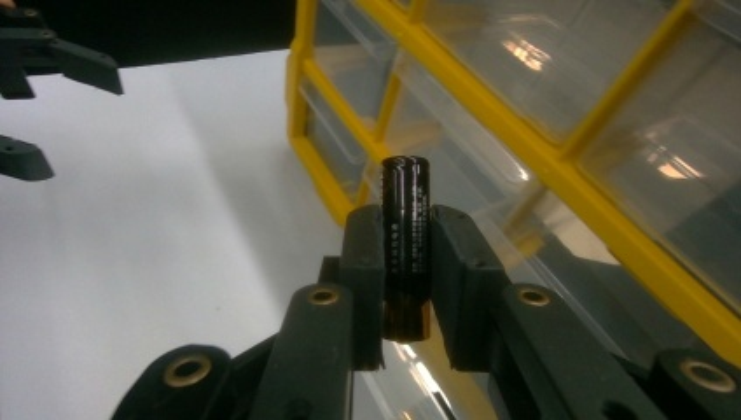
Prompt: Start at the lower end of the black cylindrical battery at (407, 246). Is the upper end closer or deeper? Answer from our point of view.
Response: Closer.

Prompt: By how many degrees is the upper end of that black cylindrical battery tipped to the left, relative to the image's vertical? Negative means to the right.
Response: 1

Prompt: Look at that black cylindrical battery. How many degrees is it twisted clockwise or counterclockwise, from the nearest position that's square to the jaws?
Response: CCW by 2 degrees.

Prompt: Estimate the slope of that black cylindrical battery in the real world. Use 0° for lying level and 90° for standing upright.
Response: 44 degrees.

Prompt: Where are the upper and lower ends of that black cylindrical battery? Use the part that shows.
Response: (405, 156) and (408, 340)

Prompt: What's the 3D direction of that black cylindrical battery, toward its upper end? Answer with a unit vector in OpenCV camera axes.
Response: (-0.03, -0.99, -0.14)

